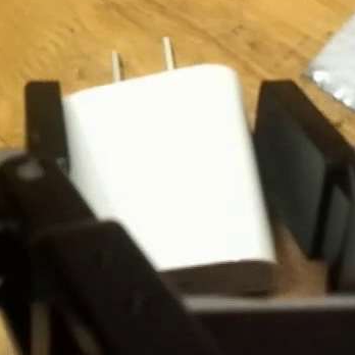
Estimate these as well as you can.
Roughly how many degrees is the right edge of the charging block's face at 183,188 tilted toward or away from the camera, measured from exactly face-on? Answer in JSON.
{"direction": "away", "degrees": 1}

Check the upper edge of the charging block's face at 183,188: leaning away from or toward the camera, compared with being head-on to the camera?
Away

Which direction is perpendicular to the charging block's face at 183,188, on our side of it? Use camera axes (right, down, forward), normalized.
(0.02, -0.30, -0.95)

